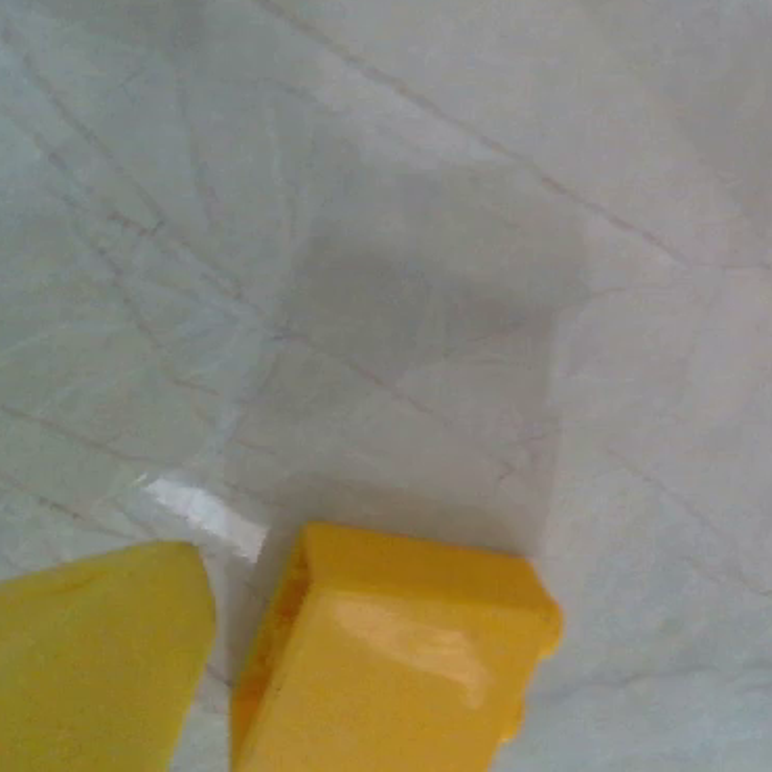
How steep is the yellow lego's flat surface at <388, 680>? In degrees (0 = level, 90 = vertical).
1°.

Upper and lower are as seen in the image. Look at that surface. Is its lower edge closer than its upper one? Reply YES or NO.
NO

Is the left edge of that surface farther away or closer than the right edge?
Closer.

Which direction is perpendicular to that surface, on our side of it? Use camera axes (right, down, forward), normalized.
[0.17, 0.37, -0.91]

